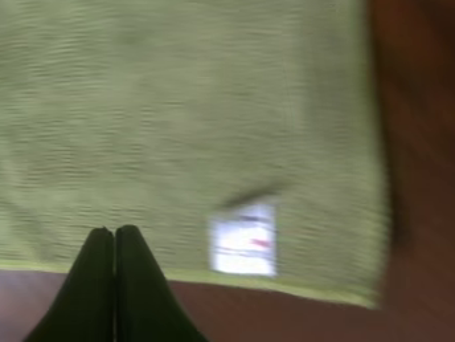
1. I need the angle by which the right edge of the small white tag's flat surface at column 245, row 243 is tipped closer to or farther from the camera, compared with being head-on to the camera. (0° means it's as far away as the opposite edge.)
4 degrees closer.
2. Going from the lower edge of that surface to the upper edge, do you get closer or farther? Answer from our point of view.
Closer.
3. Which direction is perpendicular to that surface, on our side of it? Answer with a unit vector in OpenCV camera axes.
x=-0.09, y=0.39, z=-0.92
